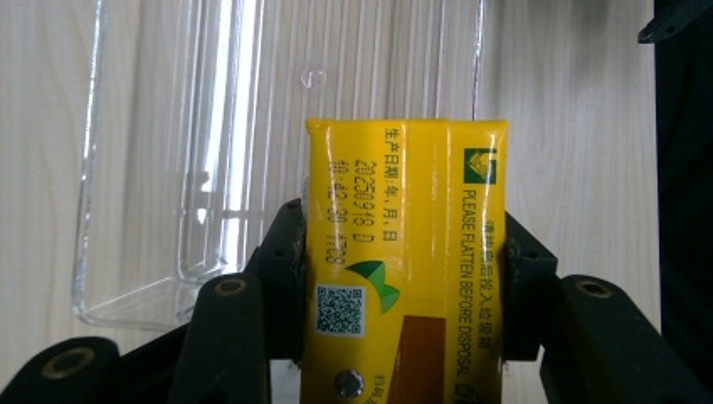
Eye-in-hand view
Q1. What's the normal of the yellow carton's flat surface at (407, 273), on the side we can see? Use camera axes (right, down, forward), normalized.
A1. x=0.00, y=-0.03, z=-1.00

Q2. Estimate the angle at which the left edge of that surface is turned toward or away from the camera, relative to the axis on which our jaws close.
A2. 0 degrees.

